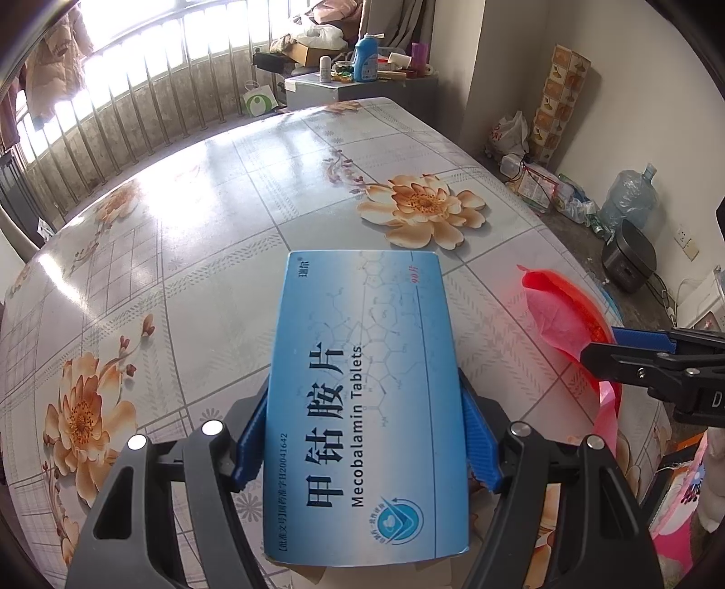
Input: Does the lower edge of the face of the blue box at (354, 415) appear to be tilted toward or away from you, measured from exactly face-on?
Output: toward
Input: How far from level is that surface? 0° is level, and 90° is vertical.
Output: 2 degrees
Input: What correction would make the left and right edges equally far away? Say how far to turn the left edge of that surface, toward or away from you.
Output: turn it away from me by 1 degree
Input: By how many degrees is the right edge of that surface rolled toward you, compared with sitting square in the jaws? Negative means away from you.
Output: -2
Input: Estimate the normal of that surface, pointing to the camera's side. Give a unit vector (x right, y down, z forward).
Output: (0.05, -0.58, -0.81)
